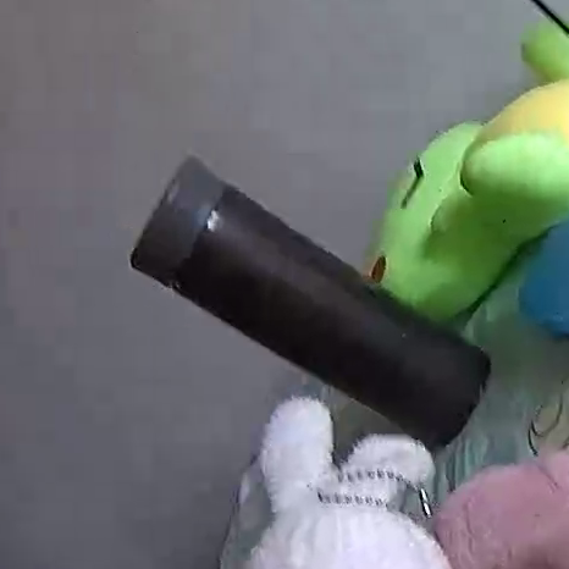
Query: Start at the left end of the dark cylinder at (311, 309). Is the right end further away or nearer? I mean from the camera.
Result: Further away.
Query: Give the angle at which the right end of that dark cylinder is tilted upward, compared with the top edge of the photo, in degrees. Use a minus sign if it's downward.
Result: -33
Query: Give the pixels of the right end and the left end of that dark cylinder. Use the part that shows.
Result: (472, 410) and (156, 205)
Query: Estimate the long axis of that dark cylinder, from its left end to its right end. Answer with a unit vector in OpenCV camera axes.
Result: [0.85, 0.52, 0.10]
